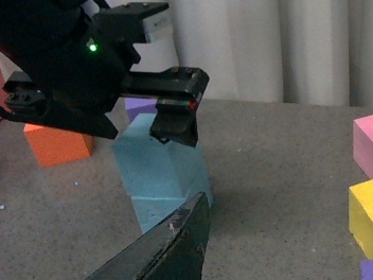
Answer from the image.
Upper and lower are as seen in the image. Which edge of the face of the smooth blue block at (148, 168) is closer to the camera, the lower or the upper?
the upper edge
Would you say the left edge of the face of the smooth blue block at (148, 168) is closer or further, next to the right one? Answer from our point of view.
further
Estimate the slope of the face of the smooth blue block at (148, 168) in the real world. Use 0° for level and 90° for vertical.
87°
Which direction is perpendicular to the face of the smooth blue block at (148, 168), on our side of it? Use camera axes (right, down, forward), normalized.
[-0.30, 0.61, -0.73]
